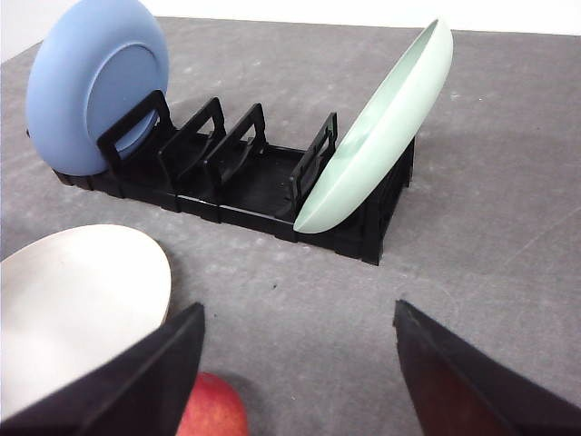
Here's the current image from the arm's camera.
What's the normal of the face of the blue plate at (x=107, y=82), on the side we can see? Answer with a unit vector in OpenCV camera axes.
(0.86, 0.49, -0.11)
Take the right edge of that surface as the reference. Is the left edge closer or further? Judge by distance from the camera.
Closer.
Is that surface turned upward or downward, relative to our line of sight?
Downward.
